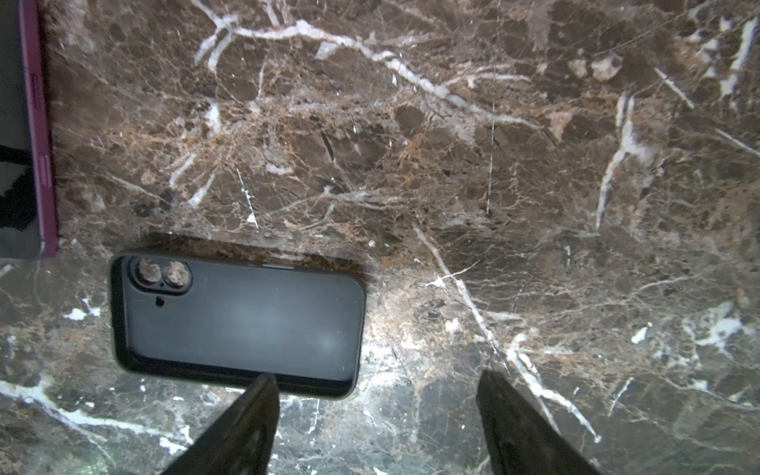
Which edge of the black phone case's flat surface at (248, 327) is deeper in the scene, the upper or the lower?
lower
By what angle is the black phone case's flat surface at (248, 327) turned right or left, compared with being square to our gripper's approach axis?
2 degrees left
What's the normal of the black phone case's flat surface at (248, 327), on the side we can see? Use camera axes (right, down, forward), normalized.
x=-0.03, y=0.14, z=-0.99
